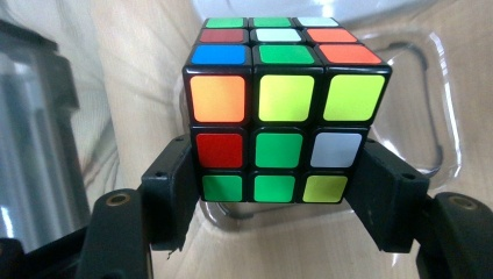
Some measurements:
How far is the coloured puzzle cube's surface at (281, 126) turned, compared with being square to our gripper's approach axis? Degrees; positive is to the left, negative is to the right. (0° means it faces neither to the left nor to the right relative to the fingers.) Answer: 1
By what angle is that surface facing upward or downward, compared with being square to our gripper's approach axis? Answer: 15 degrees down
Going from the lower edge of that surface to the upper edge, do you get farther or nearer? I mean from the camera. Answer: nearer
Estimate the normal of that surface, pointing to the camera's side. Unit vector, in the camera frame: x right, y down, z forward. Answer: (-0.01, 0.54, -0.84)
